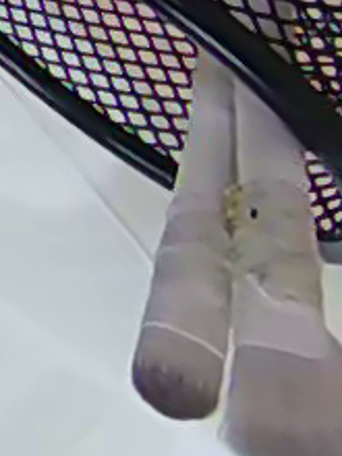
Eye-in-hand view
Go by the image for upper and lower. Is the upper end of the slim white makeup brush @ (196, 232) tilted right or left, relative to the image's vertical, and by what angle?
right by 8°
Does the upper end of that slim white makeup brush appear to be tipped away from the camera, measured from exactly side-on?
yes
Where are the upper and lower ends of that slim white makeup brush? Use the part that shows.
(219, 55) and (171, 417)
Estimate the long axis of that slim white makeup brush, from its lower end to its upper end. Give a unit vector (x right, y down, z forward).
(0.17, -0.81, 0.56)
